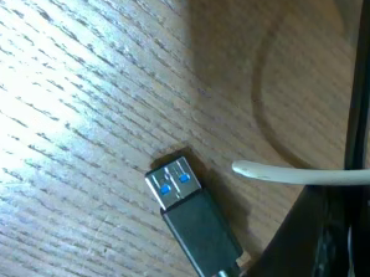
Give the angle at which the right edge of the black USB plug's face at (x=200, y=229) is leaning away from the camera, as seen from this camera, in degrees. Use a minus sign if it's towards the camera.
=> 14
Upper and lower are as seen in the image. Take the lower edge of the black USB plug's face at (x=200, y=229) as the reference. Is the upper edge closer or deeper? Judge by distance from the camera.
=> closer
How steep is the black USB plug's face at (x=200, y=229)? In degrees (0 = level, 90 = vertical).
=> 18 degrees
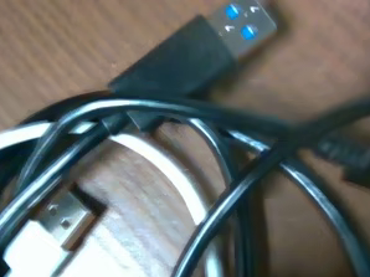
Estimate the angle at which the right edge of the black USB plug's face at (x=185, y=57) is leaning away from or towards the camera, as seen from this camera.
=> 1 degree towards
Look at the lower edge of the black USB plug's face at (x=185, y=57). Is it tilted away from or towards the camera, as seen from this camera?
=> towards
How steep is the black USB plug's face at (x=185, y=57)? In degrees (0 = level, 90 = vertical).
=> 5 degrees
